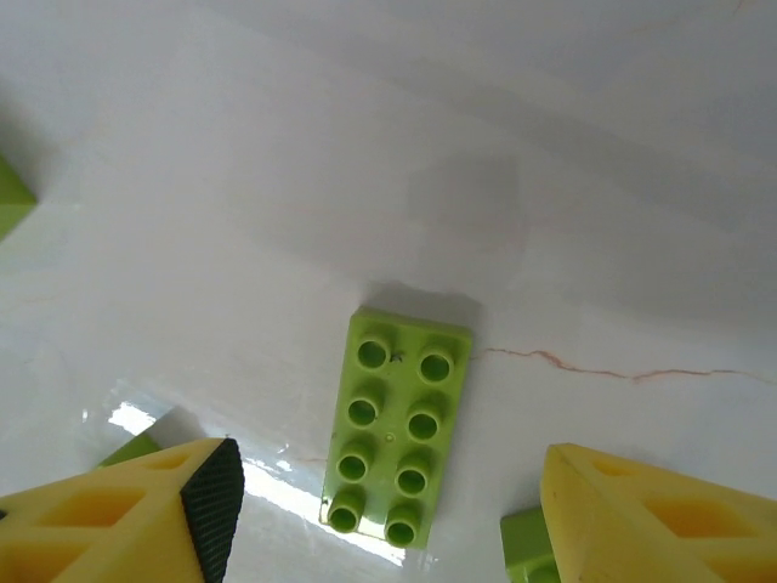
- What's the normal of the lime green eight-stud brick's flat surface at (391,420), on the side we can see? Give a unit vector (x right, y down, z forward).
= [-0.13, 0.20, -0.97]
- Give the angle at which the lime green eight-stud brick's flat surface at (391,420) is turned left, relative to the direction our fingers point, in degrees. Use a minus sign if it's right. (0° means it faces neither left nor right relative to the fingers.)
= 7
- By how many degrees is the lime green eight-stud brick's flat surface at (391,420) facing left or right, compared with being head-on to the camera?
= Left by 8°
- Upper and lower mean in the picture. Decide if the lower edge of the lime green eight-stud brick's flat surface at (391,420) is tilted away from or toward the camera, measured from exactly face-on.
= Away from the camera
